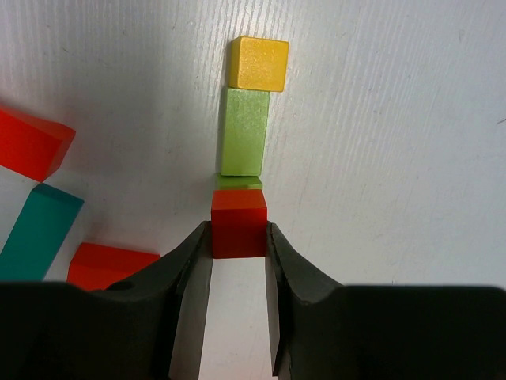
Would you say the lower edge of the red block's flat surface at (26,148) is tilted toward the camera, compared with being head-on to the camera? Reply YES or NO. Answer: NO
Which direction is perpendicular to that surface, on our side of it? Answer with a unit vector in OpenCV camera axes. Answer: [0.26, 0.36, -0.90]
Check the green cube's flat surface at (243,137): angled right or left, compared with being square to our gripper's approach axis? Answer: Right
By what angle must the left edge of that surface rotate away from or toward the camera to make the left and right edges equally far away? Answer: Turn it away from the camera by 12 degrees
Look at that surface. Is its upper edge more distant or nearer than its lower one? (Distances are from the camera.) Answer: Nearer
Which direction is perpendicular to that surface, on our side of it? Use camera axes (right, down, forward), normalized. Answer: [0.23, 0.37, -0.90]
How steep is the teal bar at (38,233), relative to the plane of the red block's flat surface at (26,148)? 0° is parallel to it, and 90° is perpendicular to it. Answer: 0 degrees
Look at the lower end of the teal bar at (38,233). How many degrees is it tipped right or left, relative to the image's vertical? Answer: Left by 24 degrees
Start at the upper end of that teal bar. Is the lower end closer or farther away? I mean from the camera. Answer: Farther away
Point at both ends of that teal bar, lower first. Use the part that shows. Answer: (16,283) and (58,188)
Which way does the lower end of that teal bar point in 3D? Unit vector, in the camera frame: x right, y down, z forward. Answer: [-0.51, 0.84, 0.20]
